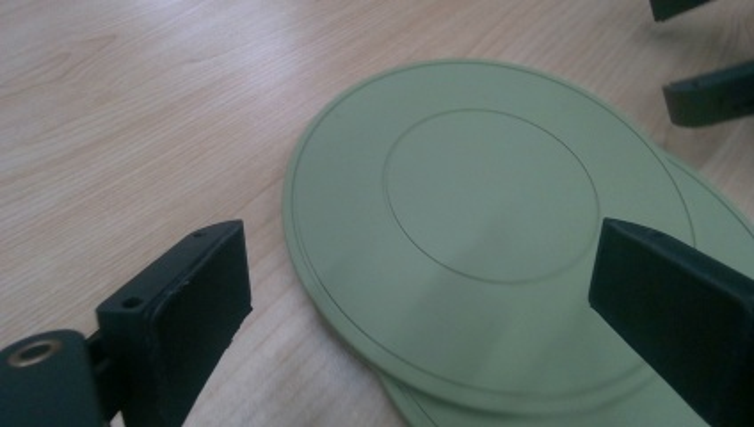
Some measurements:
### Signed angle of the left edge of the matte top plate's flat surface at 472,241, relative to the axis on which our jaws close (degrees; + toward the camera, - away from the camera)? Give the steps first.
Normal (right, down, forward): x=0.03, y=-0.54, z=-0.84
Line between the fingertips: x=1.00, y=0.00, z=0.00
Result: 2

